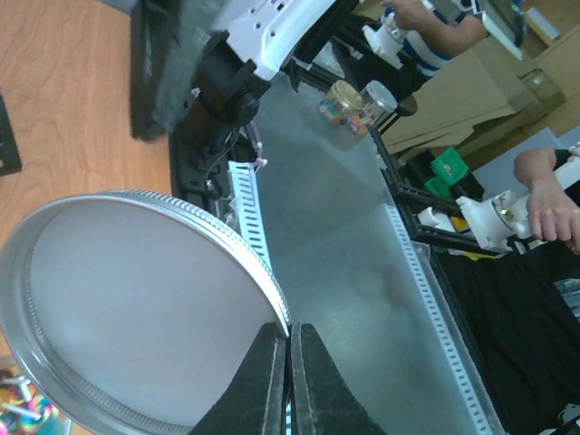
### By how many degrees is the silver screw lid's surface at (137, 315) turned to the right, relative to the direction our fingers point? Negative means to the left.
-7

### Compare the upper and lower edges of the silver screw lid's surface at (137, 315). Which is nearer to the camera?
the upper edge

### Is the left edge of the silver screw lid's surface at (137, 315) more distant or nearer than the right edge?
more distant

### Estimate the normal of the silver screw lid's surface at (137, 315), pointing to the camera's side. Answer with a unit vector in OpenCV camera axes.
(-0.13, 0.38, -0.92)

